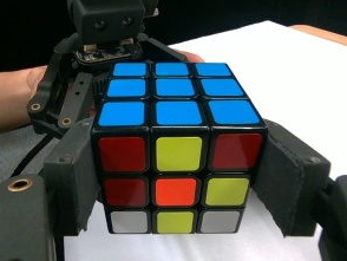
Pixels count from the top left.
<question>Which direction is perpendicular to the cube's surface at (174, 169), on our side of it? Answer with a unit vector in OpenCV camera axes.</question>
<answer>(0.11, 0.62, -0.78)</answer>
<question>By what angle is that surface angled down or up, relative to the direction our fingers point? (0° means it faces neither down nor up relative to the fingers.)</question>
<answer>down by 18 deg</answer>
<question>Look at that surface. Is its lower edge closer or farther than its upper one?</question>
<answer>farther</answer>
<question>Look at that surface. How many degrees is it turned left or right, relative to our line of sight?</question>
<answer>right by 9 deg</answer>
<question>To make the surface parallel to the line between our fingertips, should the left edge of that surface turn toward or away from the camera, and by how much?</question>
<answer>turn it away from the camera by 2 deg</answer>
